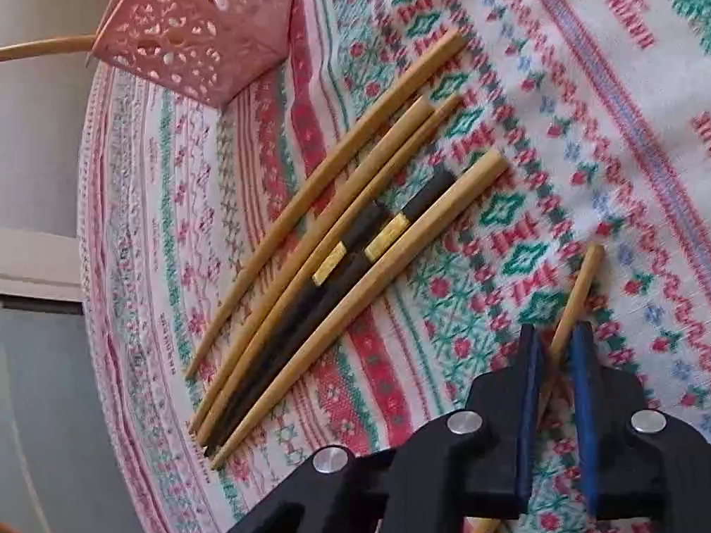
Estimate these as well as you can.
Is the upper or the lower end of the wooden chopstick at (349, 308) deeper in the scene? the lower end
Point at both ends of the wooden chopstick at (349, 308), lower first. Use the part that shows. (214, 468) and (503, 155)
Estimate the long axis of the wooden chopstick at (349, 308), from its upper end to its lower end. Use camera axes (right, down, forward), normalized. [-0.61, 0.64, 0.47]
